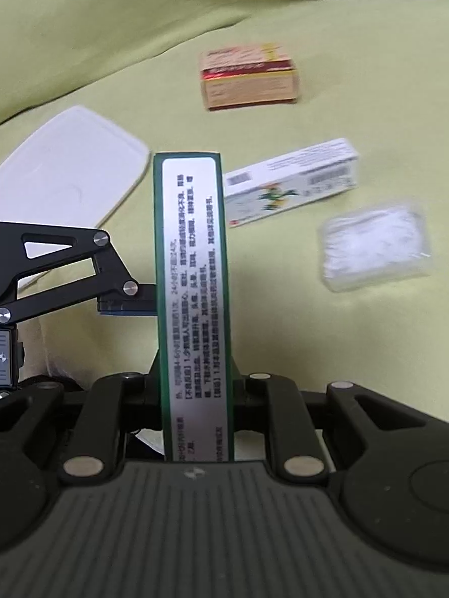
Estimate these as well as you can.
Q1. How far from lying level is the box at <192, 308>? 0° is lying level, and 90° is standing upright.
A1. 20 degrees

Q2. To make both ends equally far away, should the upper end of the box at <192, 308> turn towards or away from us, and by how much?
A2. Turn it towards us by 2 degrees

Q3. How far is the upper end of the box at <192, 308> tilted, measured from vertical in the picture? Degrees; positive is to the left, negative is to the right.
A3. 2

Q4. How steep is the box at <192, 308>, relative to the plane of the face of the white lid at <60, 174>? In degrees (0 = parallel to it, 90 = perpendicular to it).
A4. 20 degrees

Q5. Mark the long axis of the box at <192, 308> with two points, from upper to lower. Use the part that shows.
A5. <187, 151> and <197, 463>

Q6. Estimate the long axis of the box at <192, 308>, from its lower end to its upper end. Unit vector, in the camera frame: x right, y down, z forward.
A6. [-0.04, -1.00, 0.05]

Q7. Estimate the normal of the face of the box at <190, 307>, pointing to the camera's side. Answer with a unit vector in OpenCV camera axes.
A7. [0.14, -0.05, -0.99]

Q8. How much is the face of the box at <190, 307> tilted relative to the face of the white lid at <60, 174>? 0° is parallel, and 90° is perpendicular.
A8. 31 degrees

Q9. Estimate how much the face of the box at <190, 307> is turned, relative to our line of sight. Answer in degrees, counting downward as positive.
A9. -1

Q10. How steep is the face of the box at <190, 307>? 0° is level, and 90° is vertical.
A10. 31 degrees

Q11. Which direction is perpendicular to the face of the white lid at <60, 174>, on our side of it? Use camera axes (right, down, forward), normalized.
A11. [-0.29, -0.36, -0.89]

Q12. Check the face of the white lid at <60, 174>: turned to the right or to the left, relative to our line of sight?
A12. To the left

